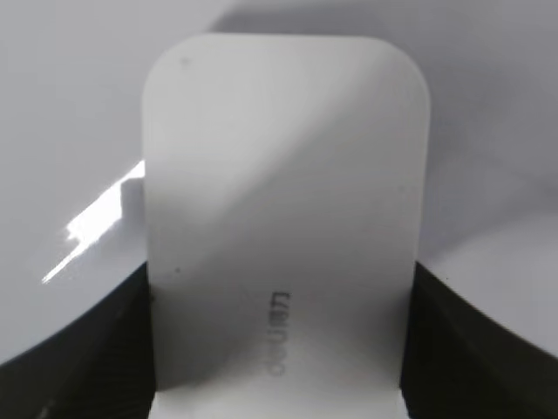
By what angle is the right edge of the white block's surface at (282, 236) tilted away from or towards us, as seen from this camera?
0°
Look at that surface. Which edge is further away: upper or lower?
Lower
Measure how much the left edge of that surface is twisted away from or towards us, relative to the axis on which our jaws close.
Away by 2°
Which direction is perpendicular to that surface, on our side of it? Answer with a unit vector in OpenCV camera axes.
[-0.01, 0.22, -0.97]
